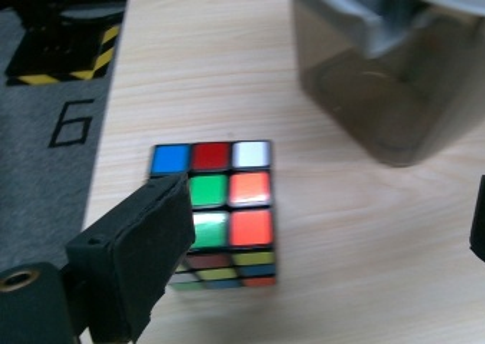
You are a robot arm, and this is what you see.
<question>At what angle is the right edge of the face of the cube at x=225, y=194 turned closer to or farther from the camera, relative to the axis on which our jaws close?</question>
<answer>0 deg.</answer>
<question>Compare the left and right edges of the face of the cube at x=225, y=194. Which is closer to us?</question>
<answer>The right edge.</answer>
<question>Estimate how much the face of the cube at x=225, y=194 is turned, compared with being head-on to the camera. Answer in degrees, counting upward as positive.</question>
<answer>30</answer>
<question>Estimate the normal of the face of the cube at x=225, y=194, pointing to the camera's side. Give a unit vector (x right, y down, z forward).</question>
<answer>[-0.16, -0.54, -0.82]</answer>
